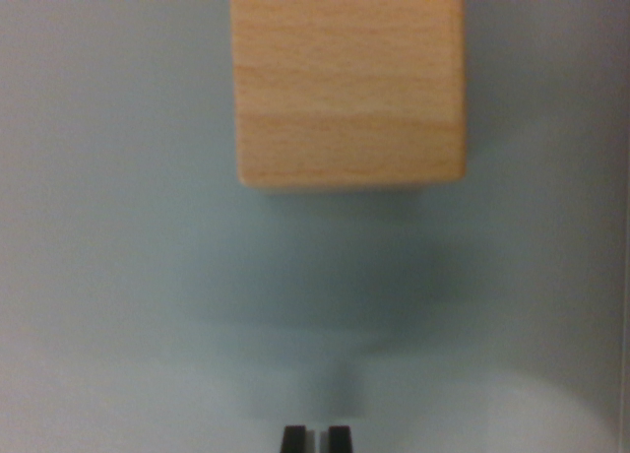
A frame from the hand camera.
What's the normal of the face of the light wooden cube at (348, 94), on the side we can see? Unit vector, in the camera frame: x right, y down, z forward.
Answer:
x=0.00, y=0.04, z=-1.00
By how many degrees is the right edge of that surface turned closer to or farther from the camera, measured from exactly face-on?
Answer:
3° farther
